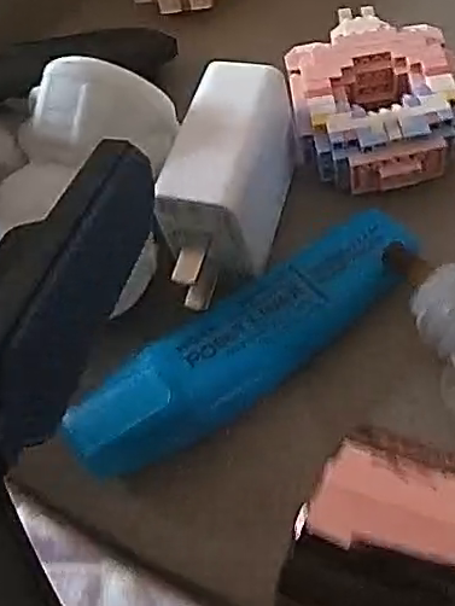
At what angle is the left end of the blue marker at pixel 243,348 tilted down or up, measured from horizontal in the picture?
35° down

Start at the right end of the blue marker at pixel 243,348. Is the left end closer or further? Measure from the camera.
closer

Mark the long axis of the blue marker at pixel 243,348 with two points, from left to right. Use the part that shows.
76,458 and 406,226

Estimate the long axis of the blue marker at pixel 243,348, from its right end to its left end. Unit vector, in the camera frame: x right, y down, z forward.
(-0.80, 0.57, -0.22)

